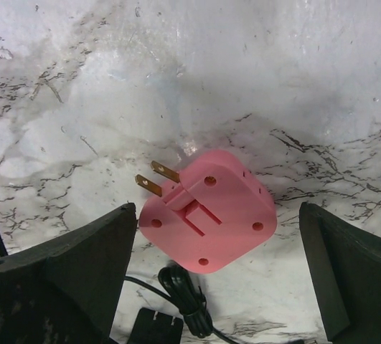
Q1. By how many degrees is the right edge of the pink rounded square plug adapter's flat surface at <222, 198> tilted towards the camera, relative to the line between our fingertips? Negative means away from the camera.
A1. 1

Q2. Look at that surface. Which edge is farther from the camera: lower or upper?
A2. the lower edge

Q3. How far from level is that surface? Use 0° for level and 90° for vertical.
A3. 3 deg

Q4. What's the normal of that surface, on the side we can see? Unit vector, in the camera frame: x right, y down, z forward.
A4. (-0.15, 0.51, -0.85)

